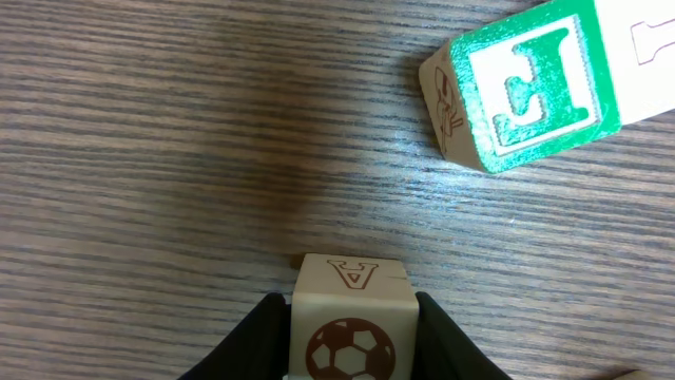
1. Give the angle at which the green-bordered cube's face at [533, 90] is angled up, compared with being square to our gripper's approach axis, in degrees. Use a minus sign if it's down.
17
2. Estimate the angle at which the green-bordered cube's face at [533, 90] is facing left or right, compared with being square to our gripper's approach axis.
Left by 2°
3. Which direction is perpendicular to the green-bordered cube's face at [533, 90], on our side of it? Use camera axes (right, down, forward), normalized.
(-0.04, 0.16, -0.99)
